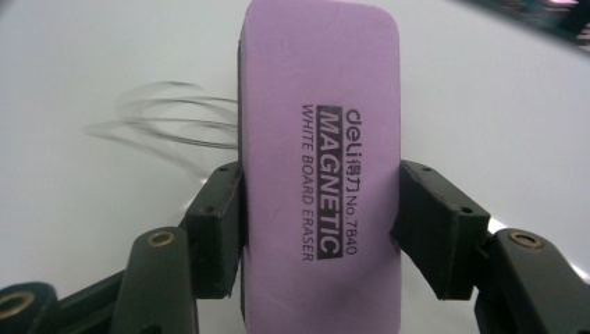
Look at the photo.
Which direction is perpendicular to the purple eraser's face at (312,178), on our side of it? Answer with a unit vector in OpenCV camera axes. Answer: [0.17, 0.04, -0.98]
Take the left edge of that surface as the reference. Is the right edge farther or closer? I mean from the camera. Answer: Farther
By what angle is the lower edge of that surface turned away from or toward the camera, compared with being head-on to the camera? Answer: 5 degrees away
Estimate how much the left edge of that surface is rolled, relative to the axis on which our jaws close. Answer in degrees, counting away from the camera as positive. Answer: -9
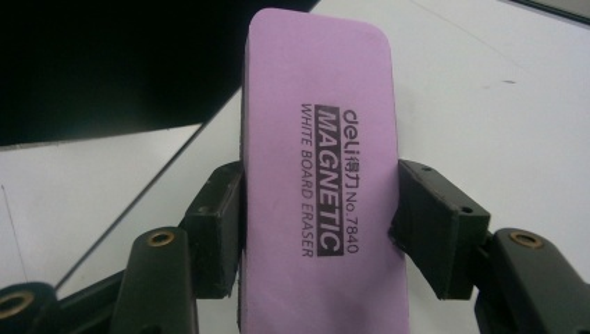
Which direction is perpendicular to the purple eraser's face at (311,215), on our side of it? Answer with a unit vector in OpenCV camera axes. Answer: [0.21, -0.11, -0.97]
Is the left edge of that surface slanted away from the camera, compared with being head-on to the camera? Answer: Nope
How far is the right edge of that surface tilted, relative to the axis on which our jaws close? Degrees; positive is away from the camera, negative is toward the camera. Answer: 11
